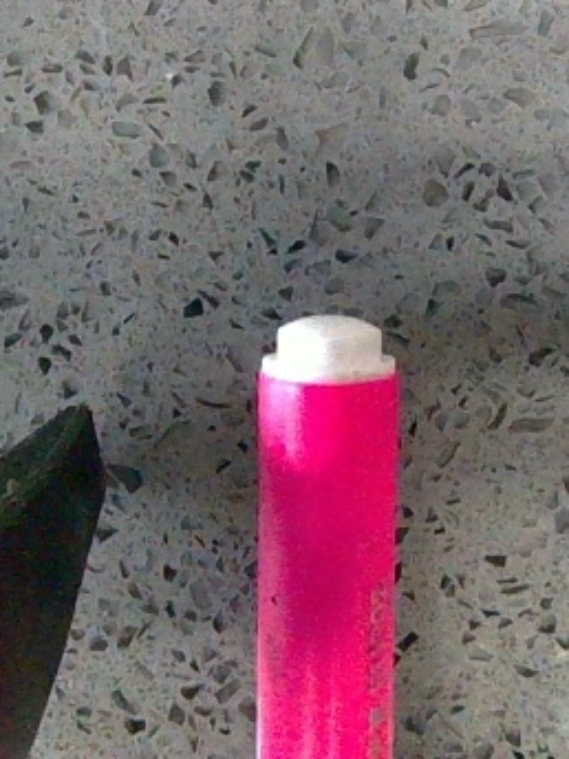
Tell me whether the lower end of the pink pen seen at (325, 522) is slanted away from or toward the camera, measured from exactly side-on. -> Away.
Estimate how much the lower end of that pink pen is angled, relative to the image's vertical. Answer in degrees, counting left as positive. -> 2
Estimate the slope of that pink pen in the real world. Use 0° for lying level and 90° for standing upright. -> 2 degrees.
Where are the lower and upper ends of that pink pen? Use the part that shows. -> (317, 758) and (333, 316)
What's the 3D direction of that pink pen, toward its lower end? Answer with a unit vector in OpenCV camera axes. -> [-0.03, 0.98, 0.18]
